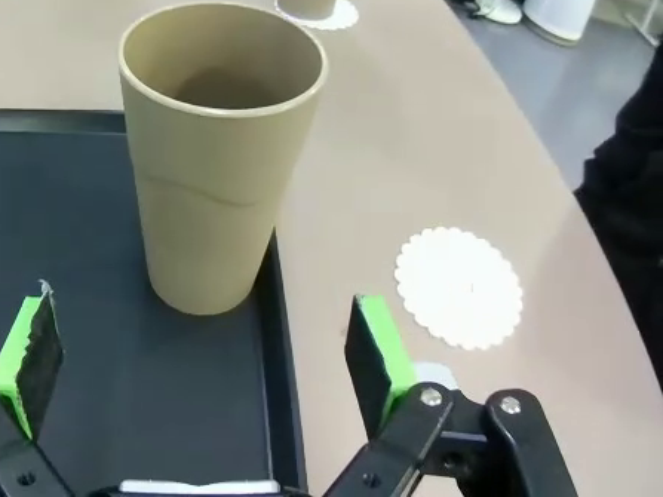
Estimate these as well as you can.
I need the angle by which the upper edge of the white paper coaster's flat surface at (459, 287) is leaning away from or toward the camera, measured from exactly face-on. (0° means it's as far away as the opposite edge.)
Away by 37 deg
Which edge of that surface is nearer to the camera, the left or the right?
Left
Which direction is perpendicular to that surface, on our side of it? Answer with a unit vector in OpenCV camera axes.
x=0.24, y=-0.60, z=-0.76
